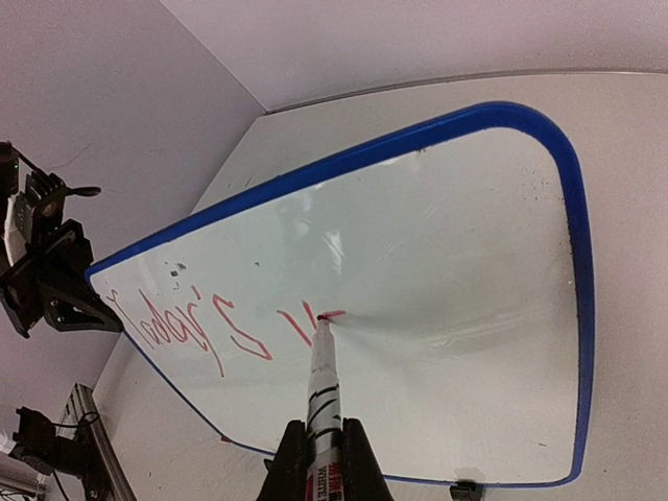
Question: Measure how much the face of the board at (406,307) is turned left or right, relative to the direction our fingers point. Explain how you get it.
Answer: Normal (right, down, forward): (-0.38, 0.56, -0.74)
Fingers: (-0.02, -0.44, 0.90)
Result: Left by 24°.

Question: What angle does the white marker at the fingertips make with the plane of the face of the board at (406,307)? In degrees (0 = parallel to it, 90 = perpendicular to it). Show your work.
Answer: Ends: upper (324,312); lower (324,500)
Axis, lower to upper (right, down, forward): (-0.02, -0.31, 0.95)
Other normal: (-0.38, 0.56, -0.74)
Result: 60°.

